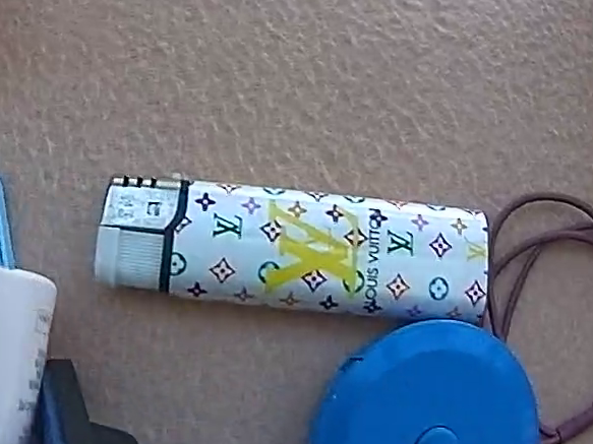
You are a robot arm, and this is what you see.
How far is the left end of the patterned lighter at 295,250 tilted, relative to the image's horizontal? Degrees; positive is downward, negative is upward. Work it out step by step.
Ends: left 97,231; right 489,269
Result: -6
